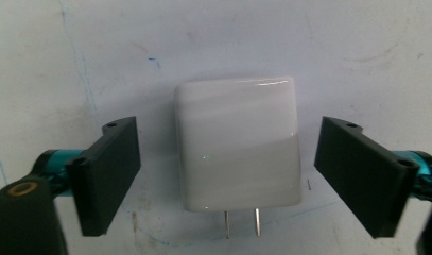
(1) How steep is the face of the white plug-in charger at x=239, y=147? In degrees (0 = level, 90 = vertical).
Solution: 2°.
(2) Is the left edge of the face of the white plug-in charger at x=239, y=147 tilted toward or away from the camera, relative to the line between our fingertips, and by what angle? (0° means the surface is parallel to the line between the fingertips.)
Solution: Away by 2°.
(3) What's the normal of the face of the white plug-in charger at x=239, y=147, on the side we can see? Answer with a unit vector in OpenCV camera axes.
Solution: (0.00, 0.02, -1.00)
